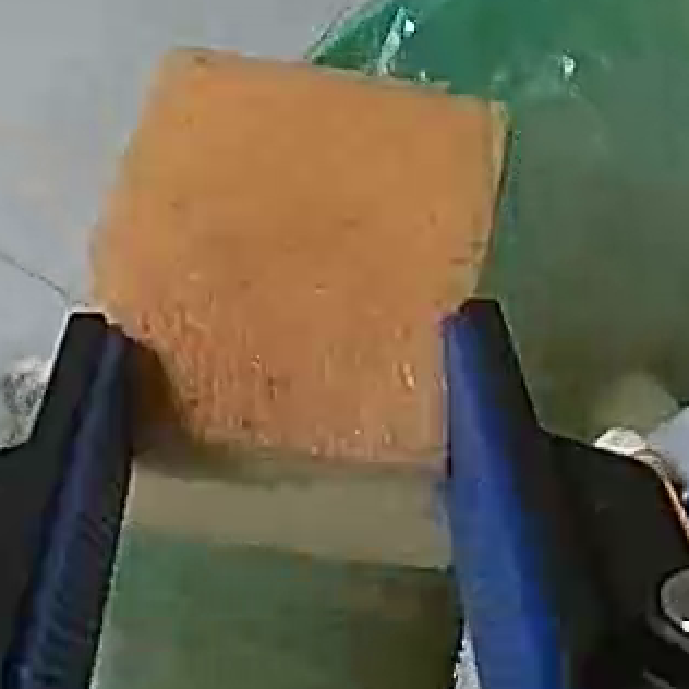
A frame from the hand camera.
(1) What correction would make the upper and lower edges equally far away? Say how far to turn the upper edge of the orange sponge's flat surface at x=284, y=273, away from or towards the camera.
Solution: turn it towards the camera by 30°
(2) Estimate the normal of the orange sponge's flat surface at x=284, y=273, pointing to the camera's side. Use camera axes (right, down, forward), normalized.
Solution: x=0.03, y=-0.46, z=-0.89
